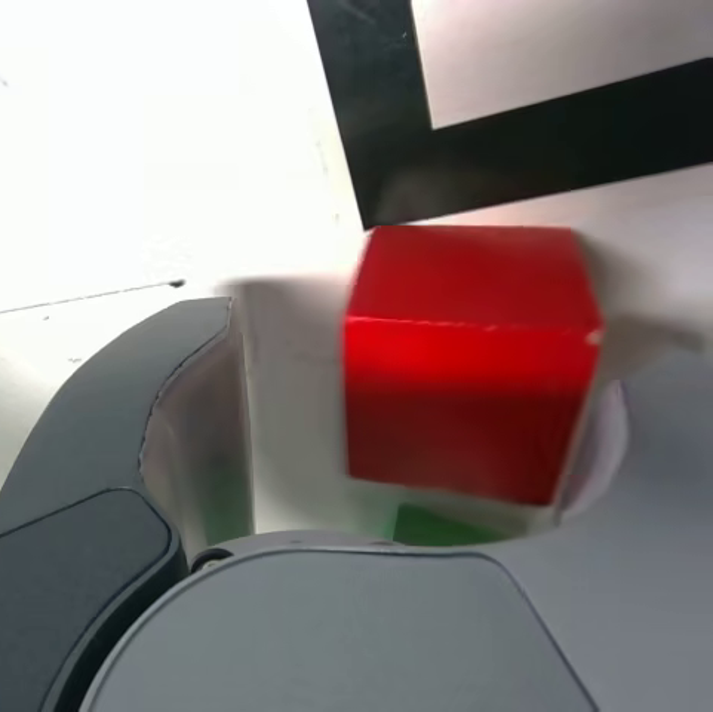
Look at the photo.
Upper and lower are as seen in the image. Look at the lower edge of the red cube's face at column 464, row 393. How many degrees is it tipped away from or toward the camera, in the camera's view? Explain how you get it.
Normal (right, down, forward): (-0.21, 0.51, -0.84)
Result: 34° away from the camera

